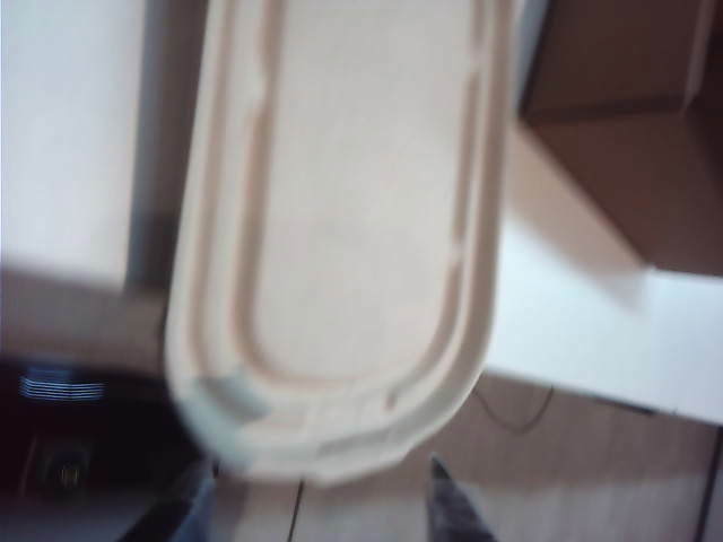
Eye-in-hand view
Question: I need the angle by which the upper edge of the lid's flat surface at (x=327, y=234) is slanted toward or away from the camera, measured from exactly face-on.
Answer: toward by 2°

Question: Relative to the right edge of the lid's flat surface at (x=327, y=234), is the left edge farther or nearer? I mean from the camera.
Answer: nearer

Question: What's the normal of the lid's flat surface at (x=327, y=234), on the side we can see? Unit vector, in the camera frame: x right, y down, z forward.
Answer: (0.69, 0.08, -0.72)

